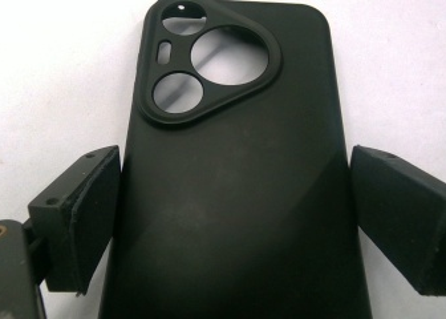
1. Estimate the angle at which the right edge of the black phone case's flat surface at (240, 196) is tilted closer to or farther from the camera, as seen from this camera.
Farther by 6 degrees.
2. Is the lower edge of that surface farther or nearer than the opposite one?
Nearer.
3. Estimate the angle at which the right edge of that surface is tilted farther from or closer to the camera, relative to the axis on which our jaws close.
Closer by 1 degree.
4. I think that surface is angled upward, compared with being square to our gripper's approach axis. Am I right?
Yes.
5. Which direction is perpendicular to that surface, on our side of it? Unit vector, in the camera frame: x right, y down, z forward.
(0.05, -0.33, -0.94)
